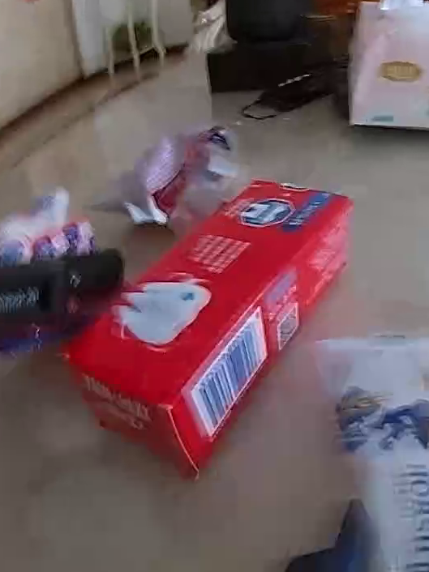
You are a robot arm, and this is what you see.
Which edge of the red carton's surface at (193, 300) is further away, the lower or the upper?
the upper edge
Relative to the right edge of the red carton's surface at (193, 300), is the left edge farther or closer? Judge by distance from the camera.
farther
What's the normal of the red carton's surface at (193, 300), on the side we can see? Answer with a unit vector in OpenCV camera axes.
(-0.22, -0.76, -0.62)
